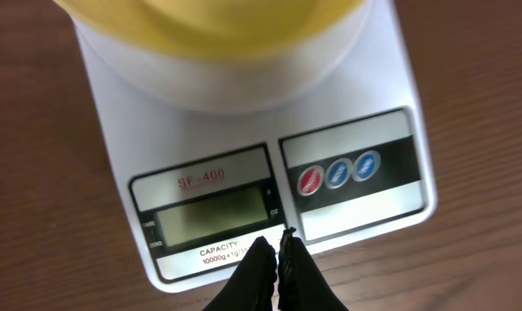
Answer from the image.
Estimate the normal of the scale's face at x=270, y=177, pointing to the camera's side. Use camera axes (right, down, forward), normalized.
x=0.02, y=0.08, z=-1.00

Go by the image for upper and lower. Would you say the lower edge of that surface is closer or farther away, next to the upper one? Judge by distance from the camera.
farther away

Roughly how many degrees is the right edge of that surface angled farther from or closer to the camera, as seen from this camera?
3 degrees farther from the camera

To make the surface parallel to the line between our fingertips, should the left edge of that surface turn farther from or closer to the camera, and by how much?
turn it 5 degrees farther from the camera

